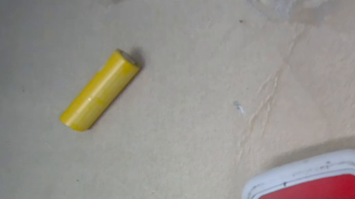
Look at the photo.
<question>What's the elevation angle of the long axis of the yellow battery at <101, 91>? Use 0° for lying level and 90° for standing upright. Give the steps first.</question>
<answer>Ends: lower <71, 128>; upper <130, 57>
Axis, upper to lower (right, down, forward): [-0.63, 0.73, 0.27]
Up: [-0.63, -0.28, -0.72]
Result: 0 degrees.</answer>
